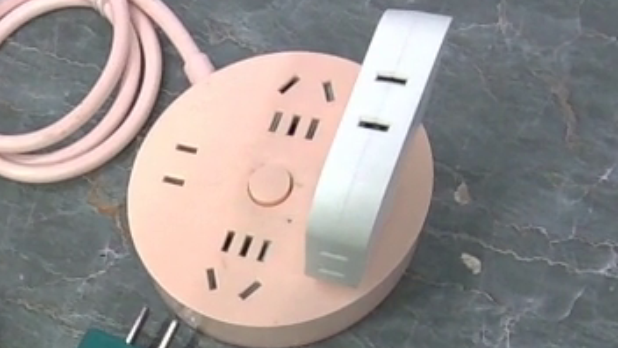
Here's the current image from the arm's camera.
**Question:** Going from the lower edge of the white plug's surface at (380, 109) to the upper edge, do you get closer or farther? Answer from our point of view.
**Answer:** Farther

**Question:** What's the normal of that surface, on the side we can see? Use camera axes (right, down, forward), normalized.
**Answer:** [-0.01, -0.47, -0.88]

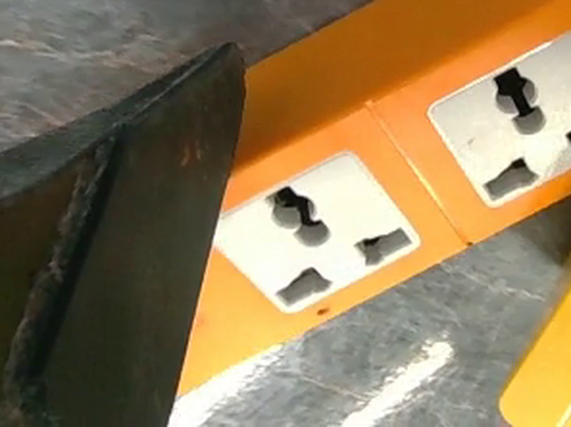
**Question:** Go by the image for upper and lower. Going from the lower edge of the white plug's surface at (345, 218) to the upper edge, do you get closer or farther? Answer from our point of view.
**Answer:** Closer

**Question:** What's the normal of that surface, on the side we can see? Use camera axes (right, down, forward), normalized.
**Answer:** [0.03, 0.73, -0.68]

